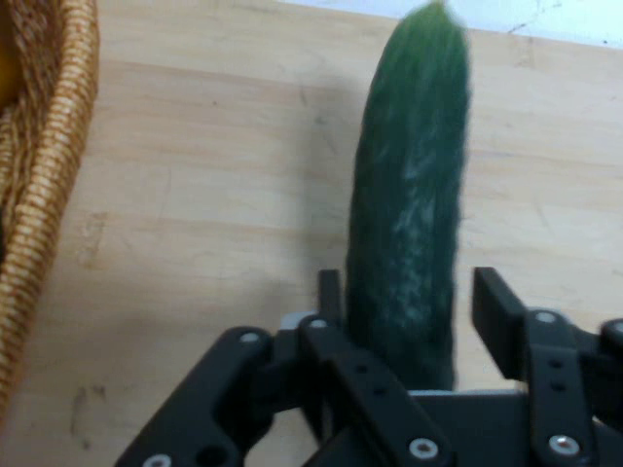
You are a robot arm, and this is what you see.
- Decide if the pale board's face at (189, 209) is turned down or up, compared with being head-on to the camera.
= Up
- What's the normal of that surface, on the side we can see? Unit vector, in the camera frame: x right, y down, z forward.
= [0.15, -0.35, -0.92]
